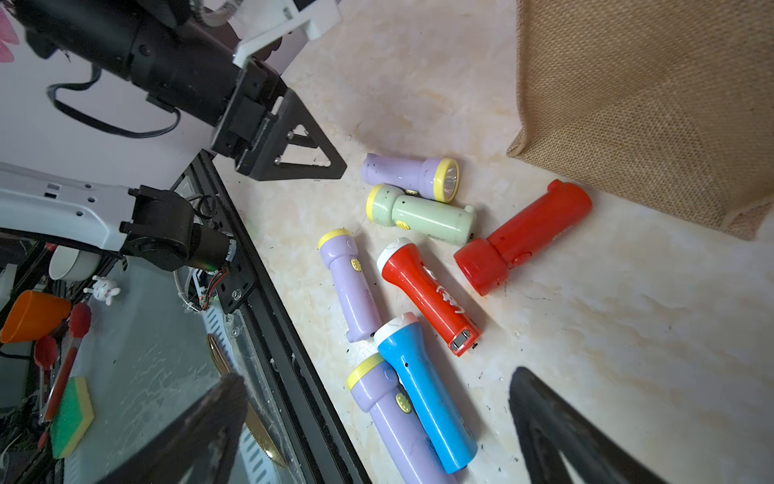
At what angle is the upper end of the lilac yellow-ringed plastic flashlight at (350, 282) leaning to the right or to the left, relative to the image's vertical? 19° left
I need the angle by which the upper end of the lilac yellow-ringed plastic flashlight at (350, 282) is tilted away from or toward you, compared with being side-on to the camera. 19° away
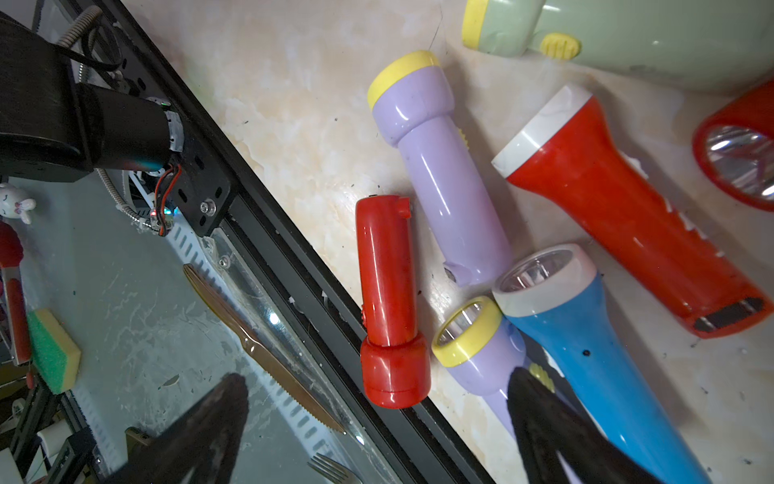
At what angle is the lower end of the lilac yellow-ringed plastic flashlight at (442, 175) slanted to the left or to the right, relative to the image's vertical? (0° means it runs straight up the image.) 24° right
